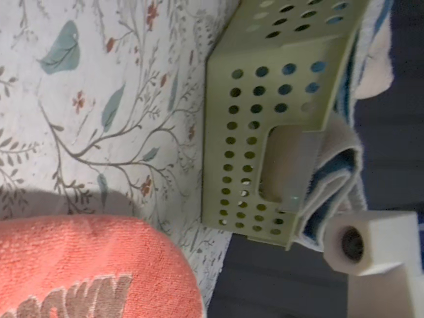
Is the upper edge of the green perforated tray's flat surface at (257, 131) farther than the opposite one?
No

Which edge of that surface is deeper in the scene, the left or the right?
The left edge

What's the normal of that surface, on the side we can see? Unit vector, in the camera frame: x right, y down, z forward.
x=-0.36, y=0.60, z=-0.71

